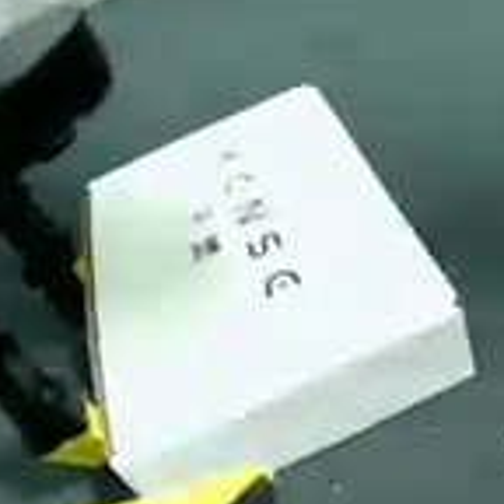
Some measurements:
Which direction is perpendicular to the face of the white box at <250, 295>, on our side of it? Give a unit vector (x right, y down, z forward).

x=-0.34, y=-0.71, z=-0.62

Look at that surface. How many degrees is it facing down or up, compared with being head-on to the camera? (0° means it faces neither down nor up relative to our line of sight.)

Up by 45 degrees.

